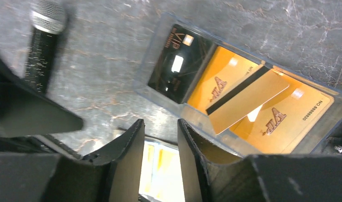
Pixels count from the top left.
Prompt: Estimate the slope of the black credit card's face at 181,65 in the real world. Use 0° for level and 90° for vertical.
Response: 2 degrees

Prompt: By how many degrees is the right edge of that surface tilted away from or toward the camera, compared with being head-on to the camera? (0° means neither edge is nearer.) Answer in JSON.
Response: {"direction": "toward", "degrees": 14}

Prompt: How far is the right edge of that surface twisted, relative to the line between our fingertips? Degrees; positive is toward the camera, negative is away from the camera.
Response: 20

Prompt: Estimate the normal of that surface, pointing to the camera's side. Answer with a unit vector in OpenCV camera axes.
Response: x=-0.30, y=0.16, z=-0.94

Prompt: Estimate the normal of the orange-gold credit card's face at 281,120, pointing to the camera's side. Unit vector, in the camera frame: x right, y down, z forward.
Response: x=-0.33, y=0.15, z=-0.93

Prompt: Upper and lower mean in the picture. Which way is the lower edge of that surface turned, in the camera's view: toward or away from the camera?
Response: away

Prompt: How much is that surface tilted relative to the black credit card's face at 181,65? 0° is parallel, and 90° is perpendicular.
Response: 2 degrees

